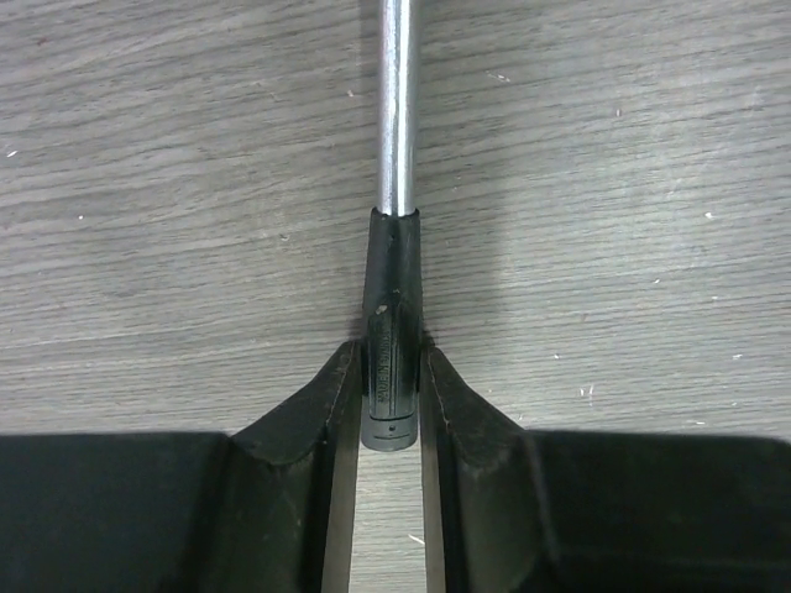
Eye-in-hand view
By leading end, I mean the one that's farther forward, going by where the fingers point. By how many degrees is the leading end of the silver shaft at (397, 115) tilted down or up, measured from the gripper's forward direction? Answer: 65° up
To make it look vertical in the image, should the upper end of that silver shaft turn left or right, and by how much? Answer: turn it 1° left
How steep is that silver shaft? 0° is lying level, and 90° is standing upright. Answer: 4°
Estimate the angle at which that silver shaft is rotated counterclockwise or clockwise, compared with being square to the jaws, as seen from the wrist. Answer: 0°
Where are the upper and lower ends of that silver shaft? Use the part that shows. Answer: (400, 0) and (395, 215)
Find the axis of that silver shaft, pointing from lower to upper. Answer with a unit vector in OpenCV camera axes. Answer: (0.02, -0.90, -0.43)
